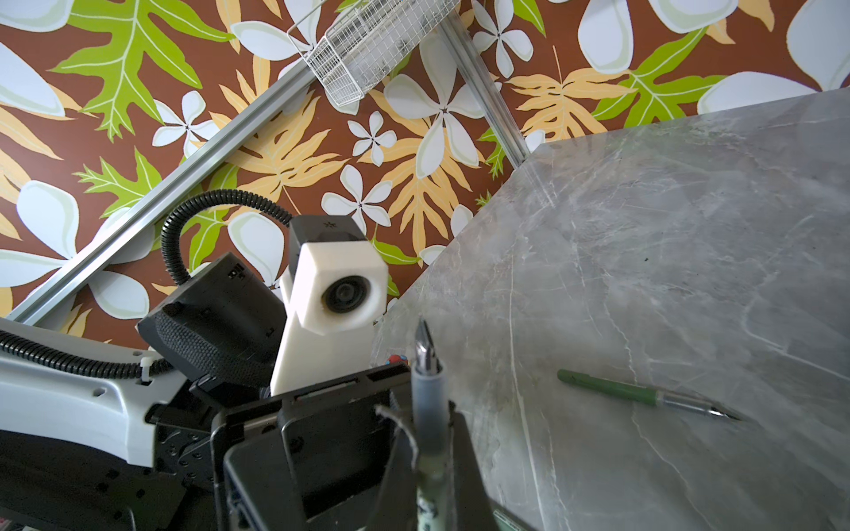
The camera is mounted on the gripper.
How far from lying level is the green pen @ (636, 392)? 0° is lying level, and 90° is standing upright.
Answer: 0°
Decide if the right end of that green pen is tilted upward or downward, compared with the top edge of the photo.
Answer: down
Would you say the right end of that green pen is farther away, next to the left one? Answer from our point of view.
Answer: no
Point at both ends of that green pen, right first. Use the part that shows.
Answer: (740, 415) and (557, 375)
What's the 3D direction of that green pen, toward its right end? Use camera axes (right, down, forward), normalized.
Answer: (0.61, -0.07, -0.79)
